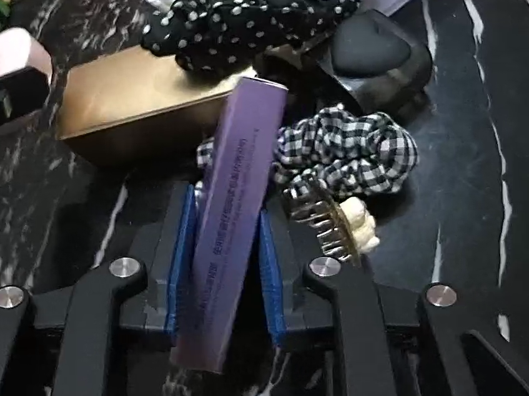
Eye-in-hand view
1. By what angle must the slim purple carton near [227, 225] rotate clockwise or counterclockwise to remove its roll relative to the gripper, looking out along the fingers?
Turn it 12° counterclockwise
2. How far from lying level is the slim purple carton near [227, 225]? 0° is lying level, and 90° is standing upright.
17°
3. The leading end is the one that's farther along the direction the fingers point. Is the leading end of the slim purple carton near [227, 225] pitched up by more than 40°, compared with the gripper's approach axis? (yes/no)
Yes
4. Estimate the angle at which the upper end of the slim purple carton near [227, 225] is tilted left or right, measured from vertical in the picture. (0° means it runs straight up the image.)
11° right
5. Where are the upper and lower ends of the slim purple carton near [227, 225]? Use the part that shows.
[254, 78] and [197, 370]
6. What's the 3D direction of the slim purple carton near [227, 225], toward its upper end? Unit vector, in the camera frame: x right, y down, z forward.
(0.17, -0.98, -0.01)
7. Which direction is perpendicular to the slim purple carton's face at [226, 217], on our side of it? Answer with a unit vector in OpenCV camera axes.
(0.09, 0.02, -1.00)
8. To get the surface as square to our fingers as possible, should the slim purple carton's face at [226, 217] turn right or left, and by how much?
Turn it 1° right
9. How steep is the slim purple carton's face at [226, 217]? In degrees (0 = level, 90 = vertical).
27°
